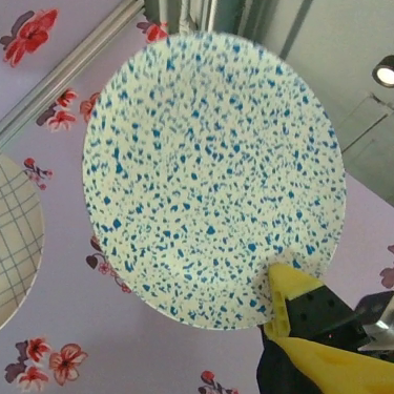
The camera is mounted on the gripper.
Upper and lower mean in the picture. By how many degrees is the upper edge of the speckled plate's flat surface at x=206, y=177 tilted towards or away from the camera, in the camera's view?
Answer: Away by 6 degrees
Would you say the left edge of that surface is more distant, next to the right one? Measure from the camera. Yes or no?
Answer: No
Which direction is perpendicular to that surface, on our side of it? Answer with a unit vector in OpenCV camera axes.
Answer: (0.53, -0.04, -0.84)
